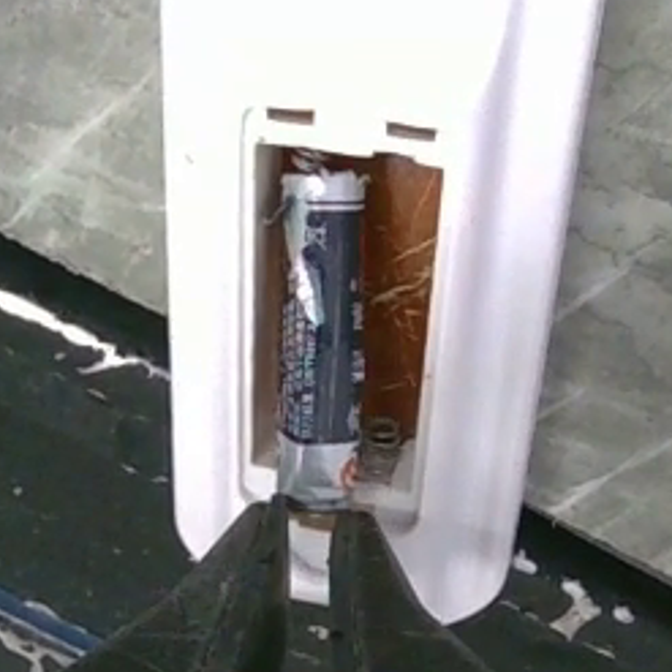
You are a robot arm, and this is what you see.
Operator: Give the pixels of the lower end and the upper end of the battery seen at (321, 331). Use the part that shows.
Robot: (319, 510) and (322, 151)
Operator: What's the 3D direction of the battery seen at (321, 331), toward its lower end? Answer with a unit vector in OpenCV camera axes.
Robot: [-0.01, 0.95, 0.30]
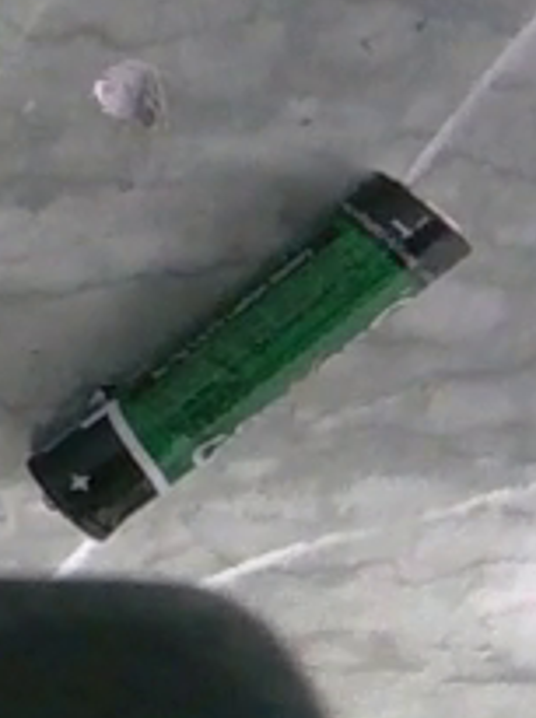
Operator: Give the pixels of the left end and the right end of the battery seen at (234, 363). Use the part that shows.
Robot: (53, 504) and (431, 209)
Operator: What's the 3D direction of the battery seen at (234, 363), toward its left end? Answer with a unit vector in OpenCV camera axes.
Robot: [-0.74, 0.67, 0.04]
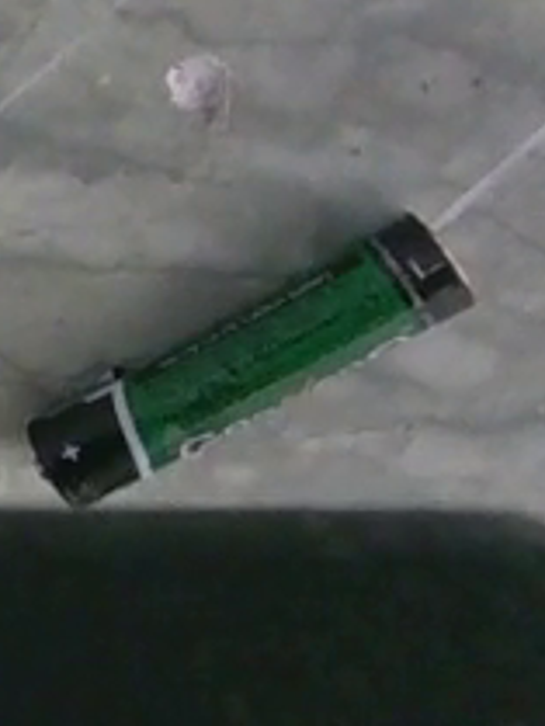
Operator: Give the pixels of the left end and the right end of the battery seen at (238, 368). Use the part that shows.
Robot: (41, 472) and (449, 255)
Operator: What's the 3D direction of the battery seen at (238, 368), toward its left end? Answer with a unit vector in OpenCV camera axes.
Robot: [-0.86, 0.51, 0.05]
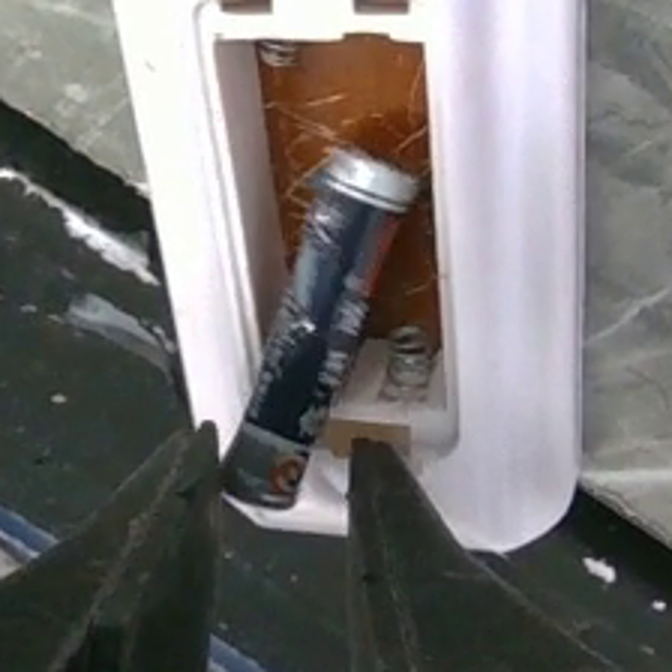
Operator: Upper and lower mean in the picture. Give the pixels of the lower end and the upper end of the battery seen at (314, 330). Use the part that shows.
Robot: (253, 503) and (375, 157)
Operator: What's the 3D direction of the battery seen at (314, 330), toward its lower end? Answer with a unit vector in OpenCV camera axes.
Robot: [-0.32, 0.88, 0.36]
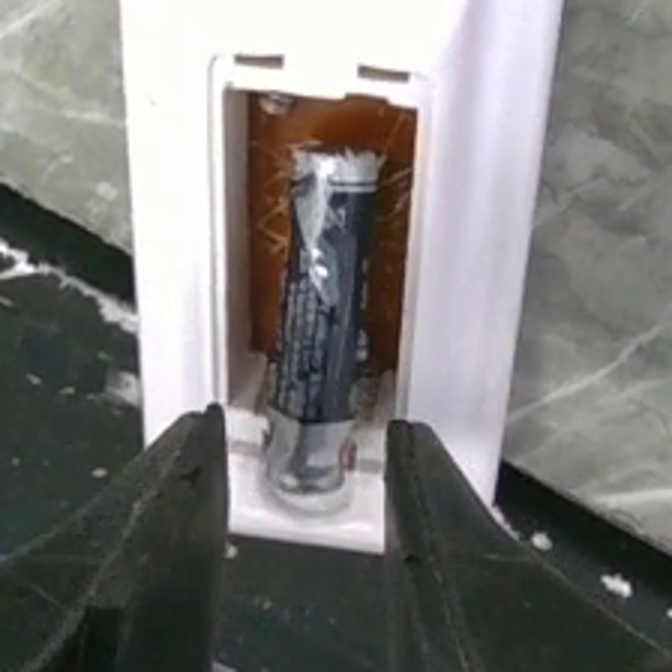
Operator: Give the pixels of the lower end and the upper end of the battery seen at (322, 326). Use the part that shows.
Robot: (302, 506) and (342, 147)
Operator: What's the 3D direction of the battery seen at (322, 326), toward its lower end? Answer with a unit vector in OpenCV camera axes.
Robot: [-0.10, 0.83, 0.55]
